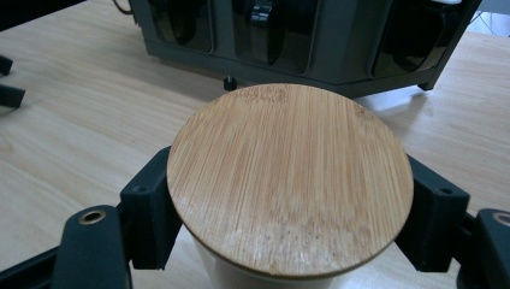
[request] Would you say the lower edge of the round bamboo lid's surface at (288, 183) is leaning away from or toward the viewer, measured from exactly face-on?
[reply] Toward.
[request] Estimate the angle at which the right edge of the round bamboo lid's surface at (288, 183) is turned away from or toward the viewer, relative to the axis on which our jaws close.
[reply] 1 deg toward.
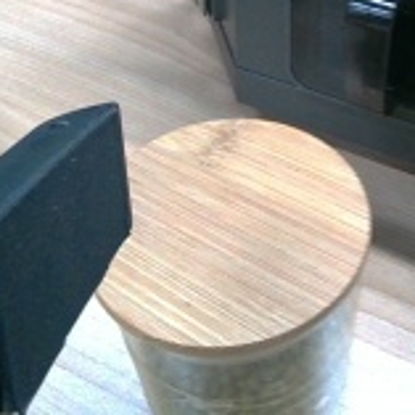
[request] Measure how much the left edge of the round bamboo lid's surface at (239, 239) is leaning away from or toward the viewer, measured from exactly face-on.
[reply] 6 deg away.
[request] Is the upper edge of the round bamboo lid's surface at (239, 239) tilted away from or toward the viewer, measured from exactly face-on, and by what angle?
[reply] 36 deg away.
